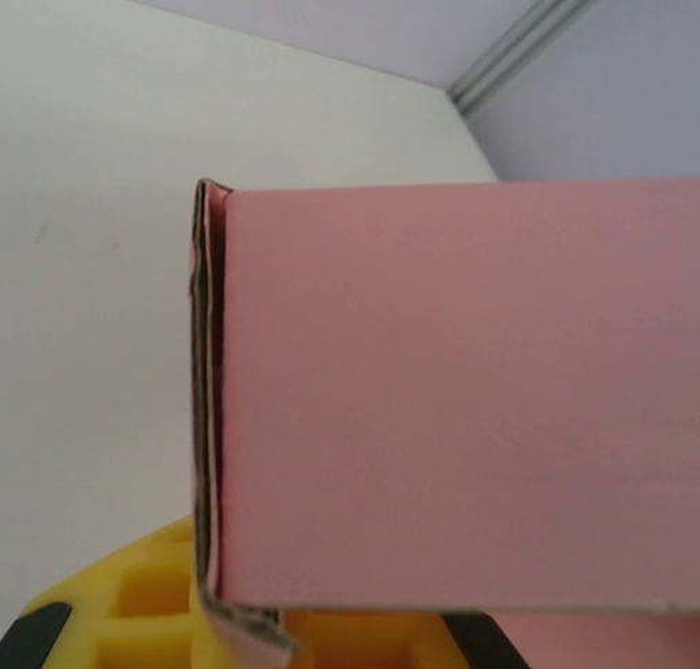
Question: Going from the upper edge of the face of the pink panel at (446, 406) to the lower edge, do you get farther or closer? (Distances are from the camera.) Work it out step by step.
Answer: Normal (right, down, forward): (0.15, -0.27, -0.95)
Result: Closer

